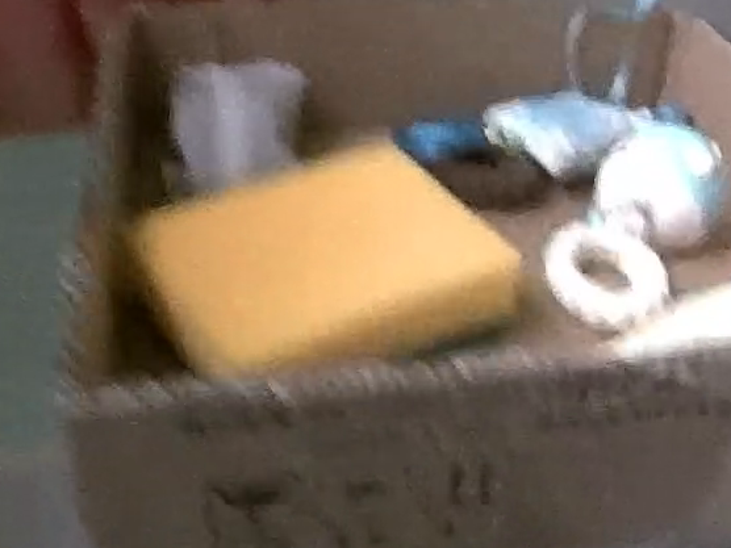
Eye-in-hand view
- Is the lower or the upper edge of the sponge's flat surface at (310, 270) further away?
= upper
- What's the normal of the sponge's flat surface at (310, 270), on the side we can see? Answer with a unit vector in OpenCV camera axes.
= x=0.11, y=-0.75, z=-0.65
